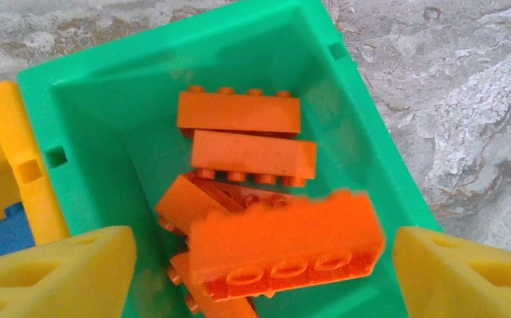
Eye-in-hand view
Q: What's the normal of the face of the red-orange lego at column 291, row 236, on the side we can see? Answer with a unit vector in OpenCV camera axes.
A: (-0.03, -0.43, -0.90)
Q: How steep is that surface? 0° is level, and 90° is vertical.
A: 21°
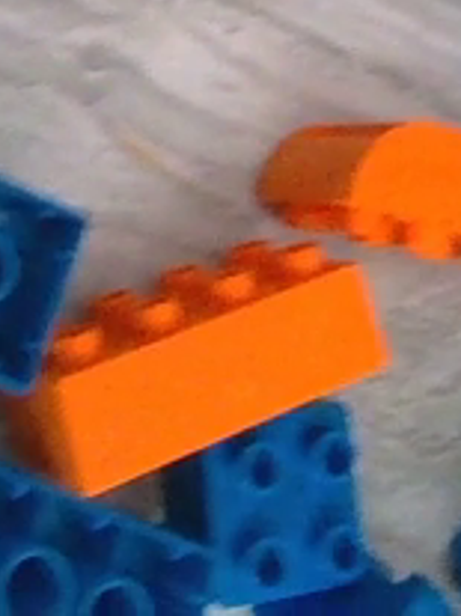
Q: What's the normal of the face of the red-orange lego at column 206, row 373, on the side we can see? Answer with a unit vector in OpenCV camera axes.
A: (0.52, 0.07, -0.85)
